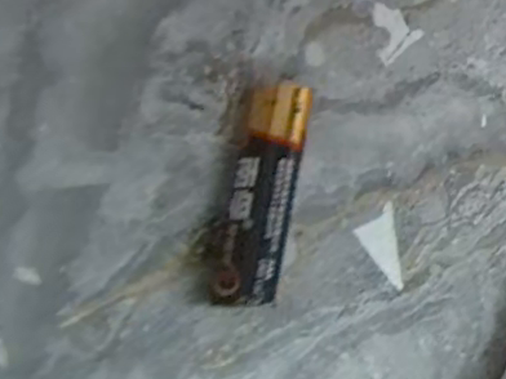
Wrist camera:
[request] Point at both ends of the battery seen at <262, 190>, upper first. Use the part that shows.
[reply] <285, 81> and <238, 306>
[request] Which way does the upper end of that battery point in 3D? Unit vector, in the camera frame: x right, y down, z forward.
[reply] [0.11, -0.99, 0.09]
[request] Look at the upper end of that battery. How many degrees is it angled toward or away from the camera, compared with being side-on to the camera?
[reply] 5° away from the camera
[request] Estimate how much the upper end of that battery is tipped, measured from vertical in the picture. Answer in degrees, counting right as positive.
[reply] 12
